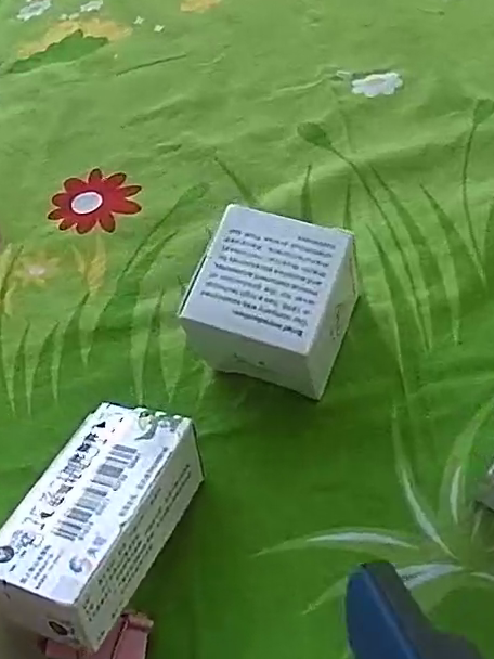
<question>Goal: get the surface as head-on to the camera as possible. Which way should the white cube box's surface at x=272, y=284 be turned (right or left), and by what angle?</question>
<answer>turn it right by 11 degrees</answer>
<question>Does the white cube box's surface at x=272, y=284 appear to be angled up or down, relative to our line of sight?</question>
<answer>up</answer>
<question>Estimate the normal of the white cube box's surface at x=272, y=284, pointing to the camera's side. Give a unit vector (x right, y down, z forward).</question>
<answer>[-0.20, -0.37, -0.91]</answer>
